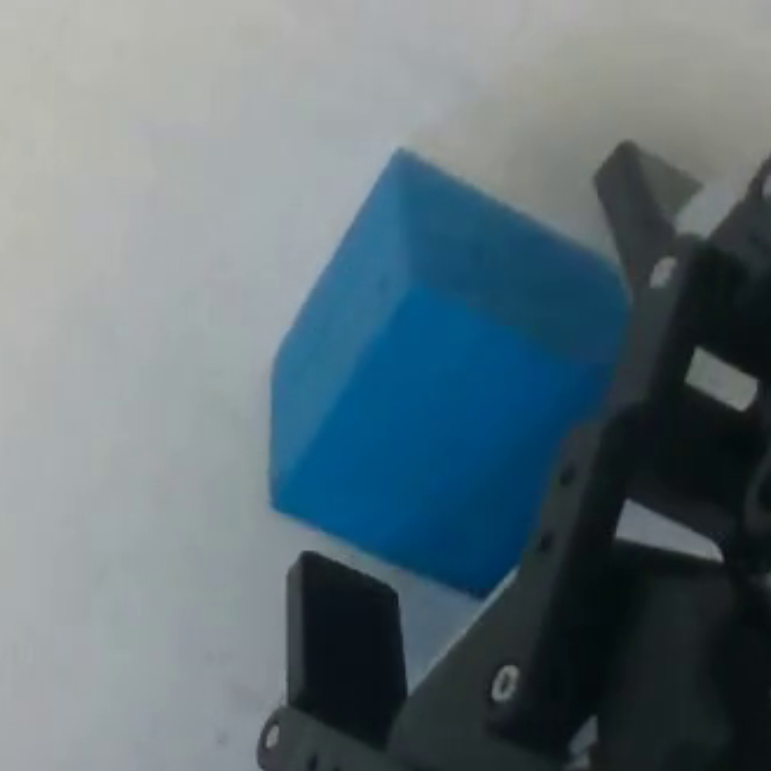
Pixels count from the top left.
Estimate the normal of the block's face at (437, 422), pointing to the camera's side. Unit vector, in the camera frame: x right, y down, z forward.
x=0.02, y=0.52, z=-0.85

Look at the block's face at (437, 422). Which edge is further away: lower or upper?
the lower edge

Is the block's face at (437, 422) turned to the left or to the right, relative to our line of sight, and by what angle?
to the right by 3°

